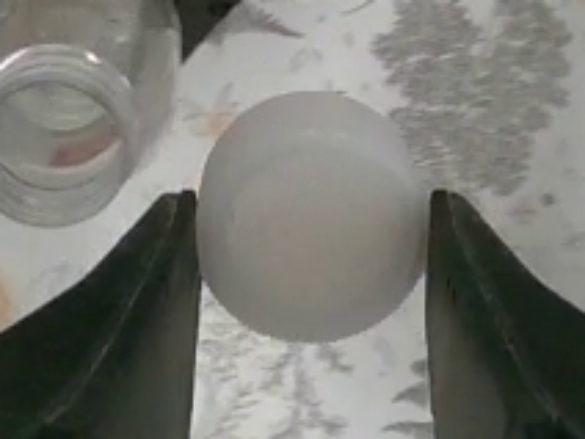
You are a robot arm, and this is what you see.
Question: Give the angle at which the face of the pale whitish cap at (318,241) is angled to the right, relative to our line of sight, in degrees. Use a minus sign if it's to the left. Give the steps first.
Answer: Normal (right, down, forward): (0.07, 0.45, -0.89)
Result: 6

